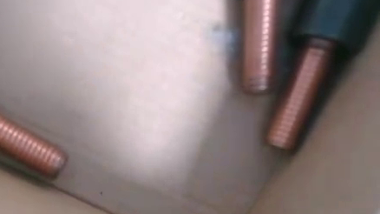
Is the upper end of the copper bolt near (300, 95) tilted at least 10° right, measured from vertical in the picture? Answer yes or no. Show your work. Ends: upper (326, 40); lower (276, 146)
Result: yes
